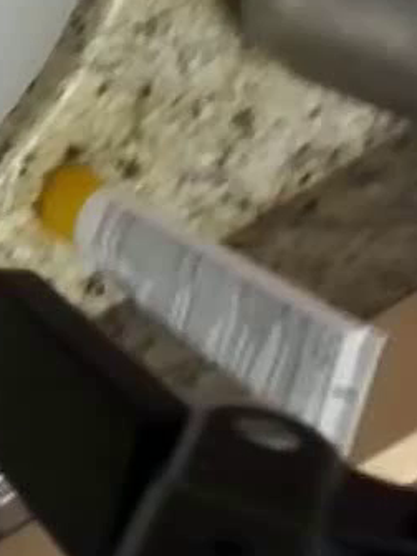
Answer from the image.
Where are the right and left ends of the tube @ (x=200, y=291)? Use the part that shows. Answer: (x=384, y=414) and (x=39, y=185)
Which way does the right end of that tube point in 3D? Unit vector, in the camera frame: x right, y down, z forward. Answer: (0.61, 0.46, -0.65)
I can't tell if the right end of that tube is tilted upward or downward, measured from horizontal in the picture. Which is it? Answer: down
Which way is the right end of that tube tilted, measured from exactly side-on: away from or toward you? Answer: toward
